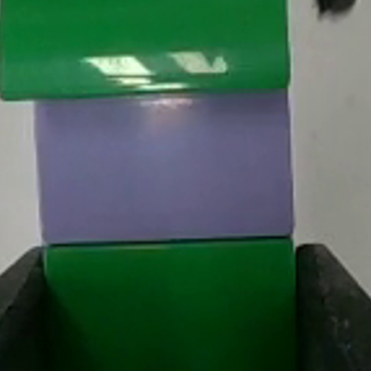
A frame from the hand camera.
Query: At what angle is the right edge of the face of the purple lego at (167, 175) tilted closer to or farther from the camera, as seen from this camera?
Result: closer by 7°
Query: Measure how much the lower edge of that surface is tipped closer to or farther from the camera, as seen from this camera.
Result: farther by 8°
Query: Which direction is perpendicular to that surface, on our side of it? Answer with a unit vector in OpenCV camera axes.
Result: x=-0.10, y=0.14, z=-0.98
